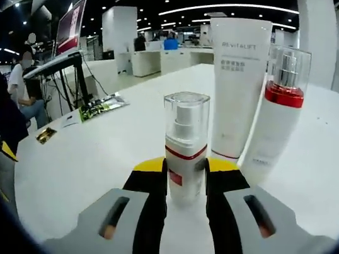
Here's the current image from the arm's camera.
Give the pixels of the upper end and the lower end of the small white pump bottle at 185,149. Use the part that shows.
185,91 and 185,206
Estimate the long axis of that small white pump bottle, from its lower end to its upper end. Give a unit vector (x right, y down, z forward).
x=-0.03, y=-0.91, z=-0.42
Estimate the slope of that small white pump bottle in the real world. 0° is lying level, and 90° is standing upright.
78 degrees
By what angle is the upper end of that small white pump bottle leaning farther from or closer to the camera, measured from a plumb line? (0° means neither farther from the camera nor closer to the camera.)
Farther by 12 degrees
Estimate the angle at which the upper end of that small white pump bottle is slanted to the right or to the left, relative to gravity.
Right by 2 degrees
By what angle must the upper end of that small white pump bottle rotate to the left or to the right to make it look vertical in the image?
0 degrees
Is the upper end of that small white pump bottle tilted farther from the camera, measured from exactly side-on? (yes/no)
No
